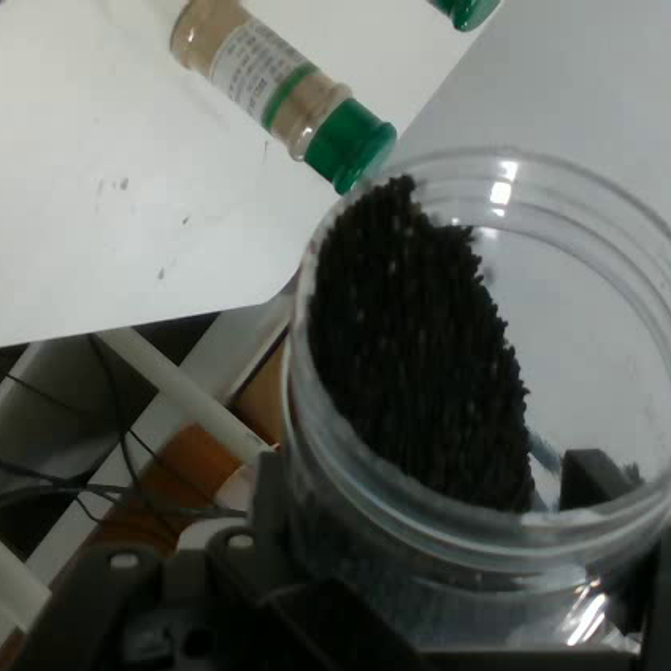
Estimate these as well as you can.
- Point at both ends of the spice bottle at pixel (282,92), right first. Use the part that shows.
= (375,170) and (183,9)
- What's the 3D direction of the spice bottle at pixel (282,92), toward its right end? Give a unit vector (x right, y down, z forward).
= [0.75, 0.65, -0.13]
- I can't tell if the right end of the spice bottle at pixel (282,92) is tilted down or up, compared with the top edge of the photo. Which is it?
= Down.
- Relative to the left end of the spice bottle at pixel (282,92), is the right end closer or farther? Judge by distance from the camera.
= Closer.
